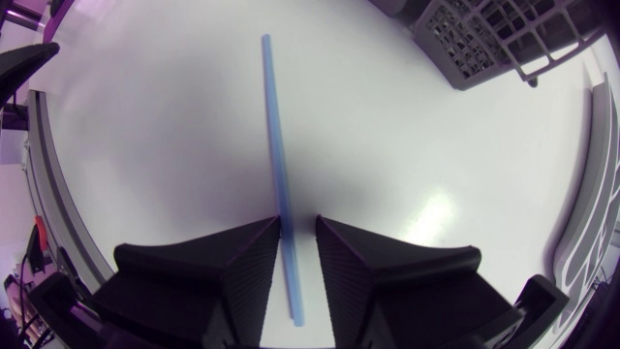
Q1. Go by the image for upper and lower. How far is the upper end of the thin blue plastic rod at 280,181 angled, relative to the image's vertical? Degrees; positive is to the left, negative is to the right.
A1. 7

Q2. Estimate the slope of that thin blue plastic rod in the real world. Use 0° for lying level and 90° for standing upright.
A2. 1°

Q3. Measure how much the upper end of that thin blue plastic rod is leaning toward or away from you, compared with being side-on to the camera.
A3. 7° toward

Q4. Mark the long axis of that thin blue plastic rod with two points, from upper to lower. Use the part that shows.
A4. 266,35 and 300,326

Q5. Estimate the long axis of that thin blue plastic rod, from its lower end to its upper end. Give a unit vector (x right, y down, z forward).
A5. [-0.11, -0.99, -0.06]

